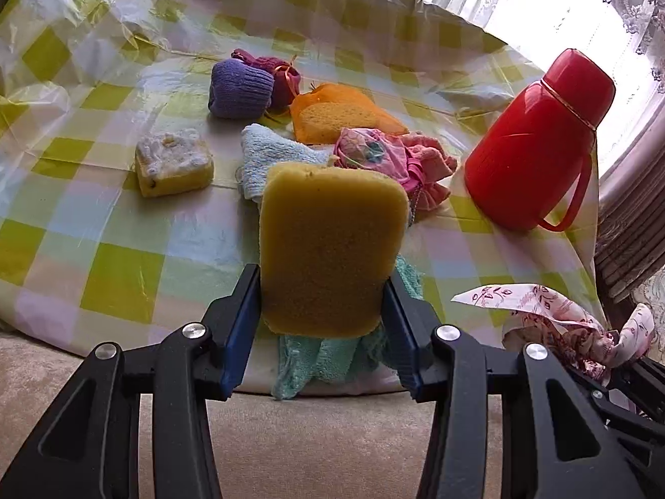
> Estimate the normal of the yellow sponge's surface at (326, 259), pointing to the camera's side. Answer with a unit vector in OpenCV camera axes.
[0.08, 0.46, -0.88]
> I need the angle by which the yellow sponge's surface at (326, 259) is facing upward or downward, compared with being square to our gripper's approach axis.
Down by 2 deg
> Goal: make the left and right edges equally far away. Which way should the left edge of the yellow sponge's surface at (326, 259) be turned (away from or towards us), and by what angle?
Turn it away from us by 4 deg
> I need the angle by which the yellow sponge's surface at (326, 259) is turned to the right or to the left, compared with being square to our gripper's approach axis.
Right by 1 deg
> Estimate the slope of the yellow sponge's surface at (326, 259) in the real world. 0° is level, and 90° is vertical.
61 deg
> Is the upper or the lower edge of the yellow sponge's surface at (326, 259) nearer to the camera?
Upper
